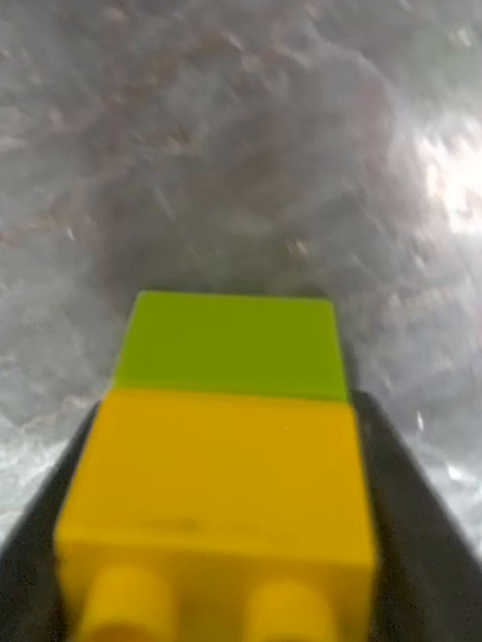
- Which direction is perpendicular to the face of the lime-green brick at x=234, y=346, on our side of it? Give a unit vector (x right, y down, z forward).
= [0.03, -0.75, -0.66]
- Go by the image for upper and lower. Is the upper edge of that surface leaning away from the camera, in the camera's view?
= yes
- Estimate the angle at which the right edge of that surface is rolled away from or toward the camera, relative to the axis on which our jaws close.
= away by 2°
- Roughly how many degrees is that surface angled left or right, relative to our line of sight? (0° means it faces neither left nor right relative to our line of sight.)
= right by 2°
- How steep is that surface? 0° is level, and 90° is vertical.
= 86°
